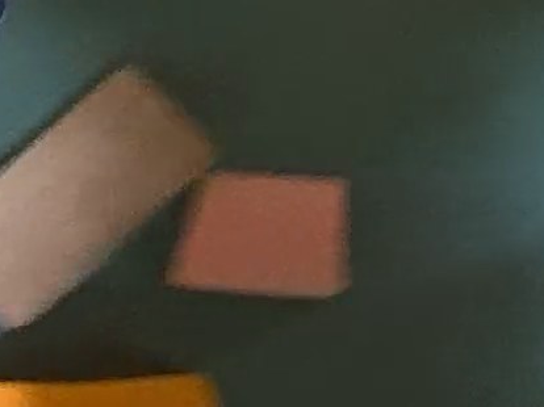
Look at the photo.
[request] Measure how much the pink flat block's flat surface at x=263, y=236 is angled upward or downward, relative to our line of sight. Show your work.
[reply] Normal (right, down, forward): x=-0.01, y=-0.18, z=-0.98
Result: 8 degrees up
